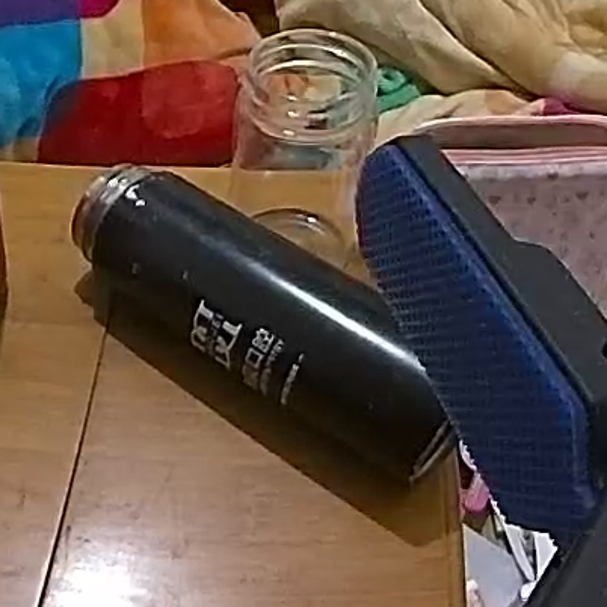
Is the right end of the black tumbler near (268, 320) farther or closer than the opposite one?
Closer.
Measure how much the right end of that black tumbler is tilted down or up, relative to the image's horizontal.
Down by 35°.
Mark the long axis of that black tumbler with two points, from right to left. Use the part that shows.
(450, 444) and (88, 187)
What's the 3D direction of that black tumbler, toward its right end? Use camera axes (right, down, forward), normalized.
[0.77, 0.54, -0.34]
